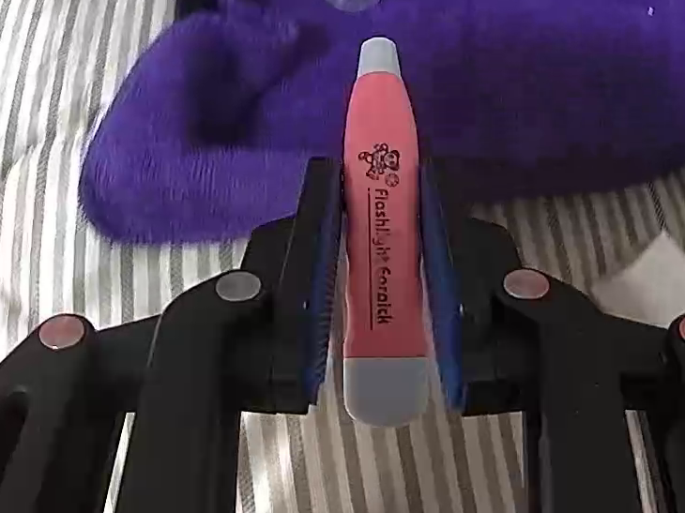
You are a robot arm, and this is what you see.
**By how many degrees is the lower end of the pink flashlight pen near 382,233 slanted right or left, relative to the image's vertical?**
Right by 2 degrees

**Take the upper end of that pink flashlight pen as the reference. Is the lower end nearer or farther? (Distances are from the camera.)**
Nearer

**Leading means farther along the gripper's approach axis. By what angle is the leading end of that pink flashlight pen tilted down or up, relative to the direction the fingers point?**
Up by 42 degrees

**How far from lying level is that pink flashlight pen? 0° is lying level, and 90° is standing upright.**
4 degrees

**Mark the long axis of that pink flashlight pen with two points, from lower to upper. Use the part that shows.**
387,426 and 377,37

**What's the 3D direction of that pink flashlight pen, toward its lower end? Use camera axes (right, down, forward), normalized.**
x=0.00, y=0.99, z=-0.17

